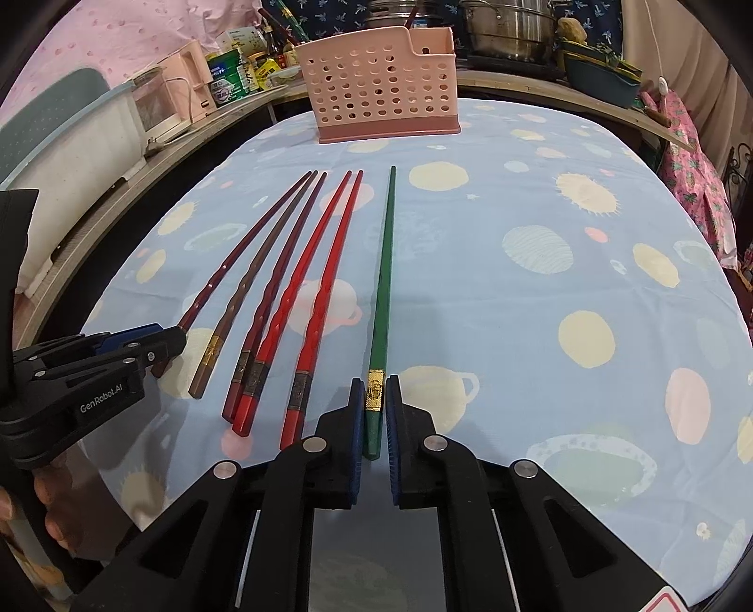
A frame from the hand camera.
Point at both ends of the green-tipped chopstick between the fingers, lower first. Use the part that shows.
(x=369, y=460) and (x=394, y=165)

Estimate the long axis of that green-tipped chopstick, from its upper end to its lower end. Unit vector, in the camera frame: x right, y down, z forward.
(-0.08, 0.79, -0.61)

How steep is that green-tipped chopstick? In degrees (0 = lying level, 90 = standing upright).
1°

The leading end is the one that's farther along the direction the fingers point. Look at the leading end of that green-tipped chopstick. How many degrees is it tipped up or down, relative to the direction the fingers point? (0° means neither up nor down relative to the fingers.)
39° up

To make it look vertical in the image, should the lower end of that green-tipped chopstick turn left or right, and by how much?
turn it 5° right

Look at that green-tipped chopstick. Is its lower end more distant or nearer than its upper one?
nearer

